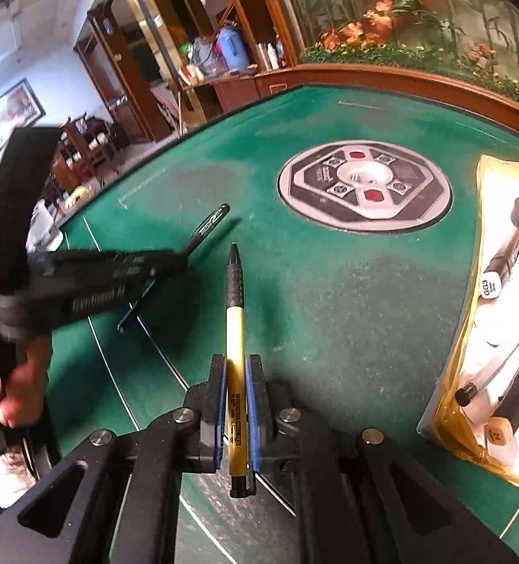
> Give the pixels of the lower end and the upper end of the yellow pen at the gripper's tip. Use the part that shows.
(240,497) and (232,242)
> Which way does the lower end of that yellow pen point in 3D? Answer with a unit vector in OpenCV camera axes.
[0.08, 0.82, -0.57]
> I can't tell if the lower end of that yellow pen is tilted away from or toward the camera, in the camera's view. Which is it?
Toward
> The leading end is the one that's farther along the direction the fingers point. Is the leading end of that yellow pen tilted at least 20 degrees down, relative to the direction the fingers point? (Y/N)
N
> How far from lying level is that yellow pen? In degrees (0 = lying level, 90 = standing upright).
5 degrees
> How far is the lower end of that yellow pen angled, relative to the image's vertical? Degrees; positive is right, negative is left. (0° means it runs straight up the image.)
2
